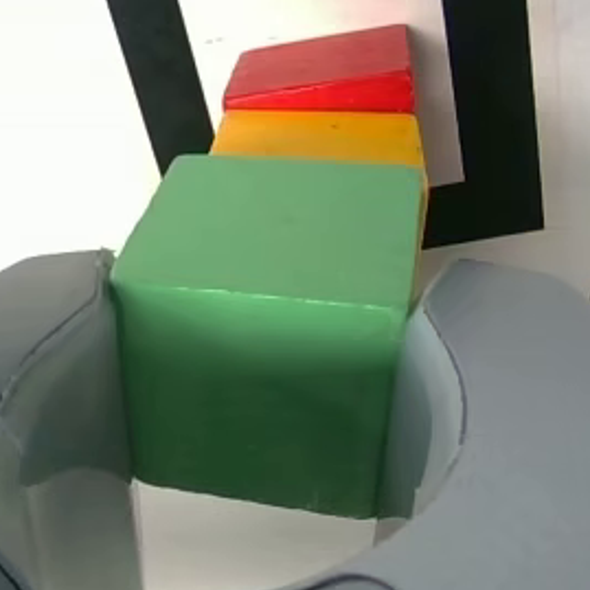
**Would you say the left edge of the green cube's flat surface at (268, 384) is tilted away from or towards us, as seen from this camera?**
Away from us

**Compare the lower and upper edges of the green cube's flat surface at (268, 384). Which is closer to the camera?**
The upper edge

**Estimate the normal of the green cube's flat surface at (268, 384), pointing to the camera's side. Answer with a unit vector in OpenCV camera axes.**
[-0.16, 0.45, -0.88]

